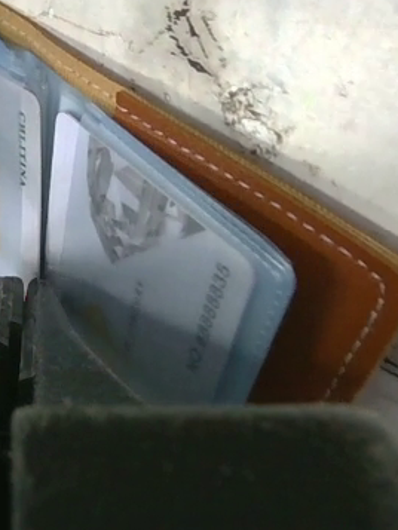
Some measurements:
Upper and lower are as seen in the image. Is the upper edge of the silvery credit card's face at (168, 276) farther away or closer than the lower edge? Closer.
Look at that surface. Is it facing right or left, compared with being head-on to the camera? Left.
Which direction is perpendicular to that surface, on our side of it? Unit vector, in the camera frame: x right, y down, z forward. (-0.63, 0.35, -0.69)
